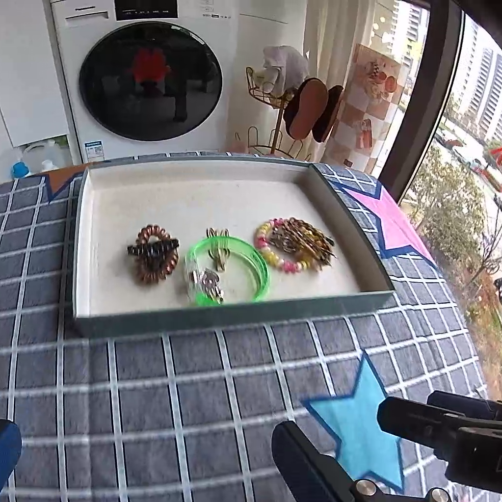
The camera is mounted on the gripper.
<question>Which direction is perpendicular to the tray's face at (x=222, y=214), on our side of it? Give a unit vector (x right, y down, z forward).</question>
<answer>x=0.21, y=-0.68, z=-0.70</answer>
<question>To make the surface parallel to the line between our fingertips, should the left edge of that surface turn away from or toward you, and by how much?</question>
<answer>Turn it 5 degrees toward me</answer>
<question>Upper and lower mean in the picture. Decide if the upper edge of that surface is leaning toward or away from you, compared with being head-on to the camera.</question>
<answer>Away from me</answer>
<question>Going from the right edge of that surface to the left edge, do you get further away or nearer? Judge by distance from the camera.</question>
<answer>Nearer</answer>
